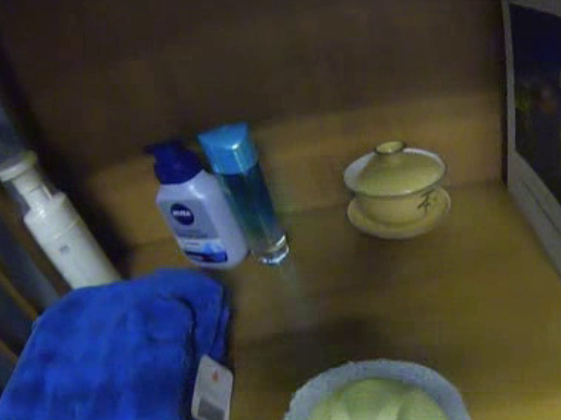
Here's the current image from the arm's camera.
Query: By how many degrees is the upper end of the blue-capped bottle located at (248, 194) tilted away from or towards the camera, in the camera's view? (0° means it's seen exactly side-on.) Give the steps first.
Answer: Ends: upper (222, 126); lower (276, 263)
Axis, lower to upper (right, down, forward): (-0.24, -0.77, -0.58)
Result: 34° towards
